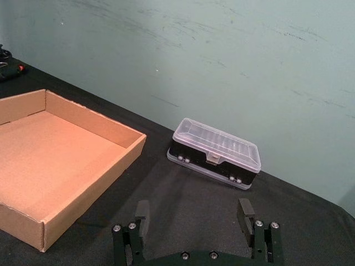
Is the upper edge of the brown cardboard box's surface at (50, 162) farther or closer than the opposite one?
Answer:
farther
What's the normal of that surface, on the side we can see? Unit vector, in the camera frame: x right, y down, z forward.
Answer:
x=0.31, y=-0.84, z=-0.44
